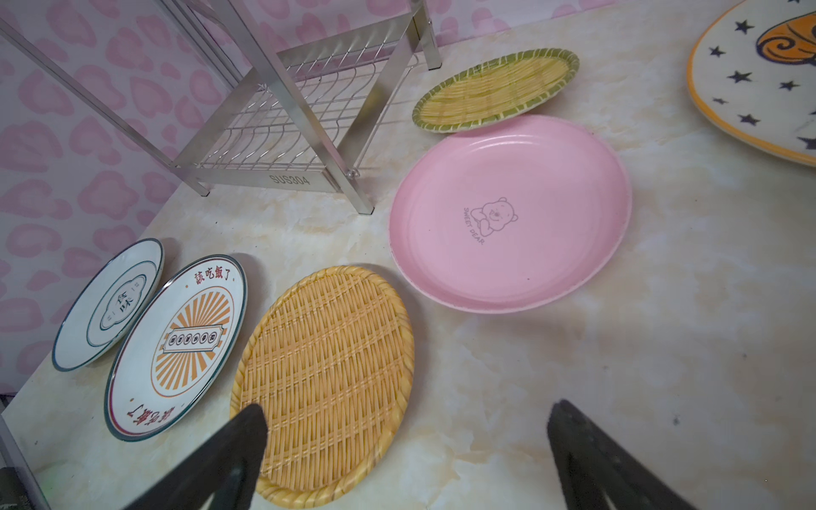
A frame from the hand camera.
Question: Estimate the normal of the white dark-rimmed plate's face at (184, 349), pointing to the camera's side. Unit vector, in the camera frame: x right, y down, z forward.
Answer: (-0.35, -0.49, -0.80)

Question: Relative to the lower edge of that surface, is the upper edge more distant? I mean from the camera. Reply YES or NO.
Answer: YES

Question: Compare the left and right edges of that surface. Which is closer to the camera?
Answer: right

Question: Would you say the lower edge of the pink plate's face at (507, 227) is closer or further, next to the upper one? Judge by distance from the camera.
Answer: closer

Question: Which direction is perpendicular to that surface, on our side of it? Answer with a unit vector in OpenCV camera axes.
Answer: (-0.33, -0.48, -0.82)

